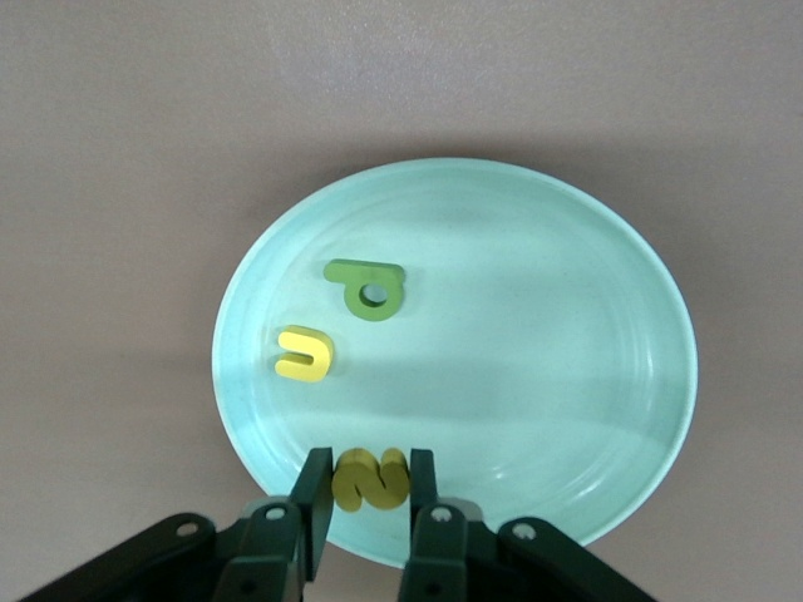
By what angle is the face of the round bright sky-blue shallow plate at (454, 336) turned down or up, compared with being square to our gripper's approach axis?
Down by 16°
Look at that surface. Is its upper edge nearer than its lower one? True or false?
True
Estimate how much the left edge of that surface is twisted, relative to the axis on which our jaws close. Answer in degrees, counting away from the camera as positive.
7
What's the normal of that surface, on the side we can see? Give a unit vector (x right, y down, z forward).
[-0.11, 0.38, -0.92]
